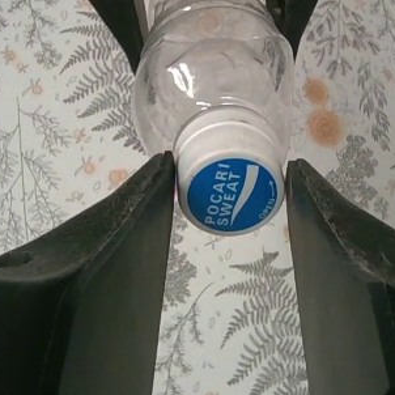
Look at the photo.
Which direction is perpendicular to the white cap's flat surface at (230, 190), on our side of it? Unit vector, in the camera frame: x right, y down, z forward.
x=0.01, y=0.57, z=-0.82

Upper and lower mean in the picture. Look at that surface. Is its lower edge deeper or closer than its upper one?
Deeper.

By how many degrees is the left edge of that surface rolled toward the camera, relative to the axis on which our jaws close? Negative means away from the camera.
5

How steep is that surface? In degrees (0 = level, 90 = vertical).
46°.

